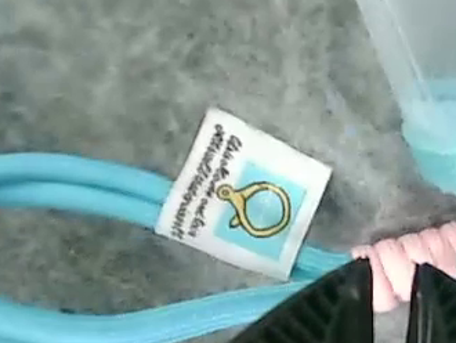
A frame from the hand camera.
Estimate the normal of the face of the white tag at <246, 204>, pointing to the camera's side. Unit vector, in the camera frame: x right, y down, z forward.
[-0.16, 0.21, -0.96]
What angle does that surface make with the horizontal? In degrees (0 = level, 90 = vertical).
13 degrees.
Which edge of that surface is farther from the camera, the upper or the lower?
Lower.
